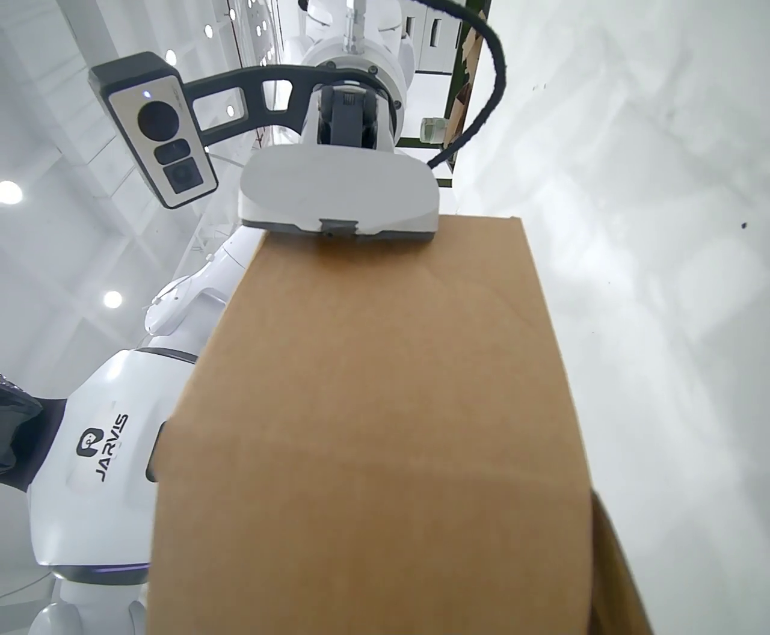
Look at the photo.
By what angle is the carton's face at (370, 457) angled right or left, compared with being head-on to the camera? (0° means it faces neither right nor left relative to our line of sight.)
1 degree right
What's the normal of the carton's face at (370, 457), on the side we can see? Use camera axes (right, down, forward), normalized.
x=0.06, y=-0.54, z=-0.84
